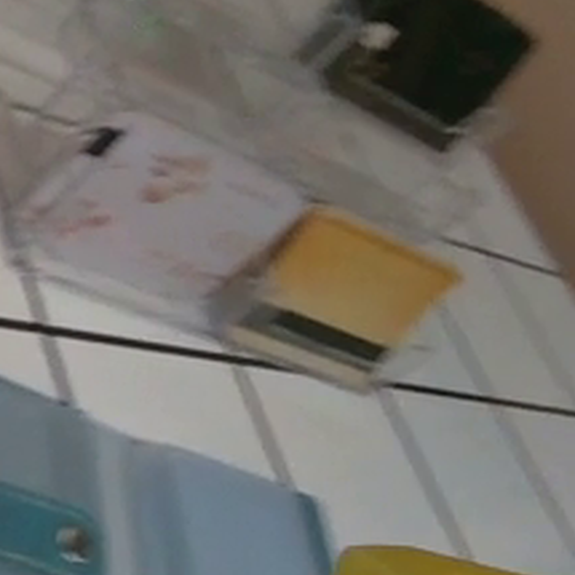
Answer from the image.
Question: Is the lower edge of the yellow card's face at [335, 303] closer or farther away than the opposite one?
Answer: Farther away.

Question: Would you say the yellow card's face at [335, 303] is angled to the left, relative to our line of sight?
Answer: No.

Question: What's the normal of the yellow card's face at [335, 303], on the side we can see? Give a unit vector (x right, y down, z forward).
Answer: [0.56, 0.56, -0.61]

